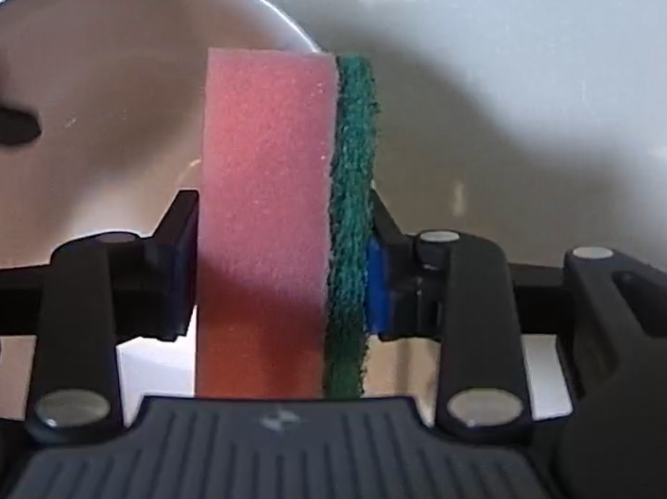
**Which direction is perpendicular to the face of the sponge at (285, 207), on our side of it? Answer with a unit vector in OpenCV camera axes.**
[0.05, 0.06, -1.00]

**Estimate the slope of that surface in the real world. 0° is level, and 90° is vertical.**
13 deg

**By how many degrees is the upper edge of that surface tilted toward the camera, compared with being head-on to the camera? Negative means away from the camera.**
0

